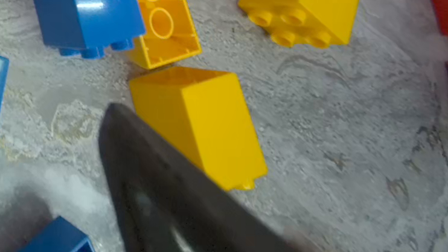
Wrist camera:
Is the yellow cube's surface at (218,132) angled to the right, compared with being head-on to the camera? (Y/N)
Y

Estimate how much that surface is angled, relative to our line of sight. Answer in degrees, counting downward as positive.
8

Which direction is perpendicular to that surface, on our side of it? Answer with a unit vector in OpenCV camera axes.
(0.75, 0.08, -0.66)

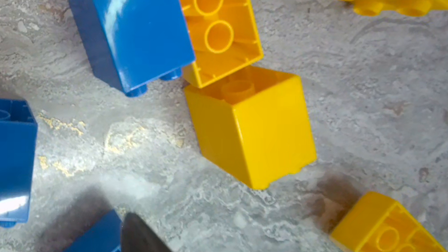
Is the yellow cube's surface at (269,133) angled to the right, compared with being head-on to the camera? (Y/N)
Y

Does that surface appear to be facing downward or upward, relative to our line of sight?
down

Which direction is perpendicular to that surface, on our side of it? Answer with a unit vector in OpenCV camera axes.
(0.62, 0.31, -0.72)

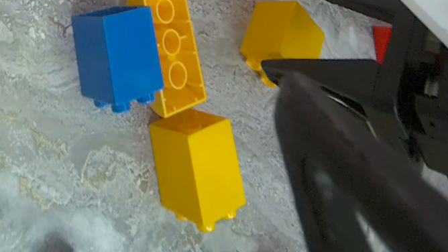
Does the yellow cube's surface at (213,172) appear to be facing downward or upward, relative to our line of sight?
down

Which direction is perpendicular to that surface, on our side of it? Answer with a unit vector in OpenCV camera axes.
(0.72, 0.12, -0.69)

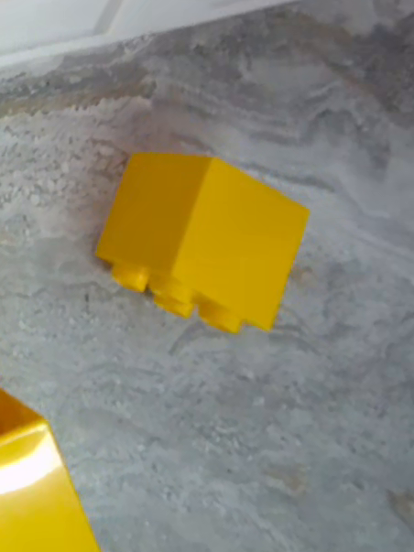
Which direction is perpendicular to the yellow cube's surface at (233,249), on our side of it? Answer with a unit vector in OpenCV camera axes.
(0.68, 0.12, -0.73)

